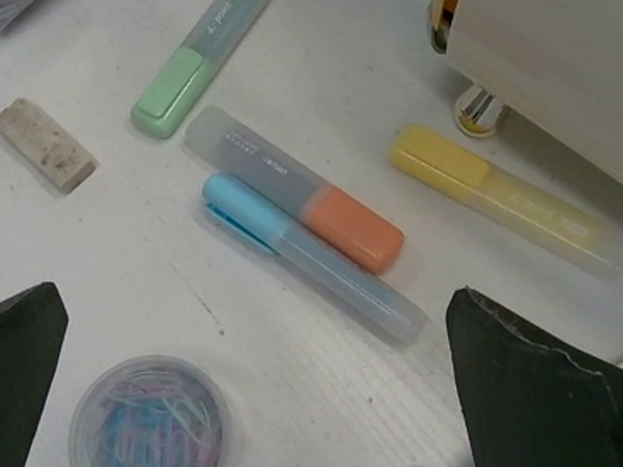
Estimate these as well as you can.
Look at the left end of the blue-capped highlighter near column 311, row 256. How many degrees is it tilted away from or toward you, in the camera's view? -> 5 degrees away
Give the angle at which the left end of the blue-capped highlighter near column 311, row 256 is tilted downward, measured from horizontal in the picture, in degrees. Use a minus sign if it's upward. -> -35
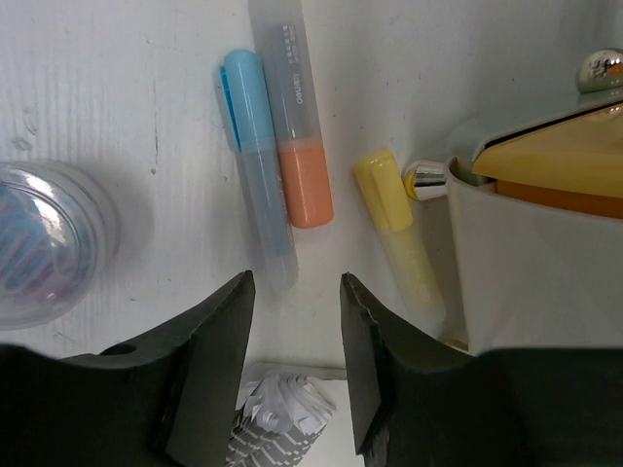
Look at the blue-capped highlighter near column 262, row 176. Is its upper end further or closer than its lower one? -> closer
